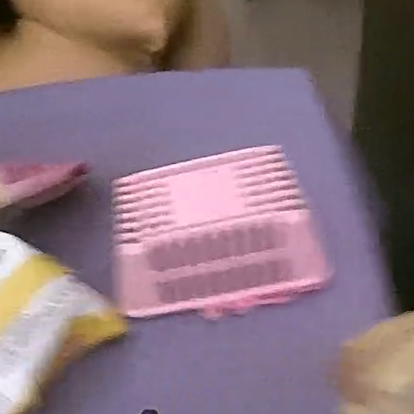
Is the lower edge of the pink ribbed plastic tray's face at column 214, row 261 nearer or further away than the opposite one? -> Further away.
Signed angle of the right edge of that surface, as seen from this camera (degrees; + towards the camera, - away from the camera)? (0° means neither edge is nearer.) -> -8
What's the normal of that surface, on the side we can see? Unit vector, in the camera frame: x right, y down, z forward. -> (0.11, 0.43, -0.89)
